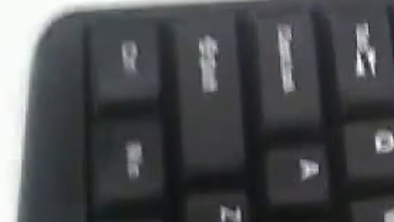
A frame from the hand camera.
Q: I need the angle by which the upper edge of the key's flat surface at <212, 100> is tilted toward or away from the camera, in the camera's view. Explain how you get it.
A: Normal (right, down, forward): x=-0.21, y=-0.35, z=-0.91
Result: 22 deg away.
